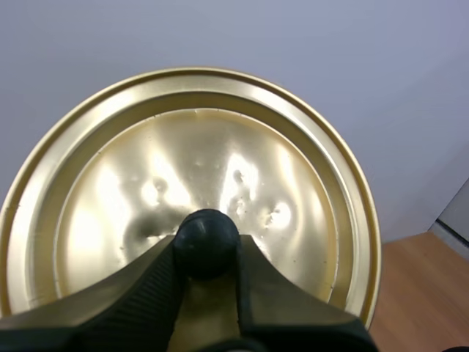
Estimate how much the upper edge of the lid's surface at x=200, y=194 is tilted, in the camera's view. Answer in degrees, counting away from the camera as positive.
5
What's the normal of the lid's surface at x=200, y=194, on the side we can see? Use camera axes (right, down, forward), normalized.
(0.12, -0.16, -0.98)
